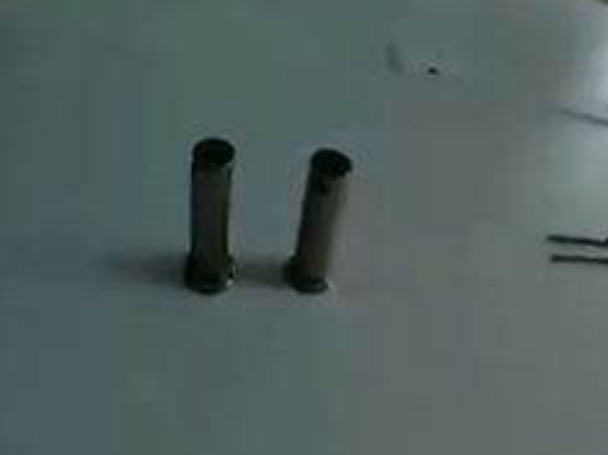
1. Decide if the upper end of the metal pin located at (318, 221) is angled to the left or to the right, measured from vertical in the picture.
right
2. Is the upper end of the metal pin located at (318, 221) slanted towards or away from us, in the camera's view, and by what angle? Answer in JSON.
{"direction": "towards", "degrees": 40}
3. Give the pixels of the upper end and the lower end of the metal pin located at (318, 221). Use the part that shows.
(334, 150) and (305, 293)
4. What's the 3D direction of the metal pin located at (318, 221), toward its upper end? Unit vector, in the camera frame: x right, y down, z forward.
x=0.15, y=-0.75, z=-0.64
